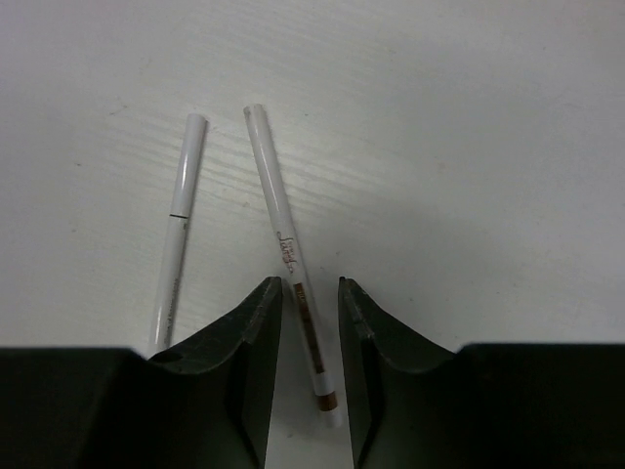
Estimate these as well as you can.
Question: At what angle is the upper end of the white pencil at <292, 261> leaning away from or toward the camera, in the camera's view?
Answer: toward the camera by 3°

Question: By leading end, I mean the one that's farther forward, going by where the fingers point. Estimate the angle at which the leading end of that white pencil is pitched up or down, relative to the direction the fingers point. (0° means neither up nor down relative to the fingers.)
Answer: up by 41°

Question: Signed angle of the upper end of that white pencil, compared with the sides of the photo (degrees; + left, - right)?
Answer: 14

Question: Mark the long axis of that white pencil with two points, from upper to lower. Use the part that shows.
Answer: <253, 104> and <334, 425>

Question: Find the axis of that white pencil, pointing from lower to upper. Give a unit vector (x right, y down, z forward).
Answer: [-0.25, -0.97, 0.01]

